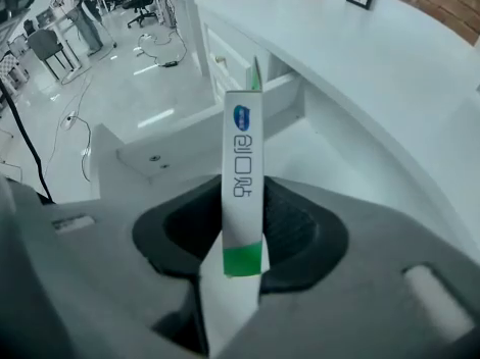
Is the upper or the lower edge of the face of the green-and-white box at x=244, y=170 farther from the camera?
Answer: The lower edge.
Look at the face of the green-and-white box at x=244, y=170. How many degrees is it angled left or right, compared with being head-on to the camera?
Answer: Left by 2 deg.
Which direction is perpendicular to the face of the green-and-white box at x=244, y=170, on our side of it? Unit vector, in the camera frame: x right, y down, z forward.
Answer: (-0.07, 0.24, -0.97)
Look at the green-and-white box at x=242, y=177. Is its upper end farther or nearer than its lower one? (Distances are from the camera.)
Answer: Nearer.
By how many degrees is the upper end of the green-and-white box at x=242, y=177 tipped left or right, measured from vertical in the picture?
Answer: 0 deg.
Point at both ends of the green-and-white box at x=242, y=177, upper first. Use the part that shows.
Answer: x=243, y=89 and x=242, y=276
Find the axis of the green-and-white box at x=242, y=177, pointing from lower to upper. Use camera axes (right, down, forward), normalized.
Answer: (0.00, -0.97, -0.24)
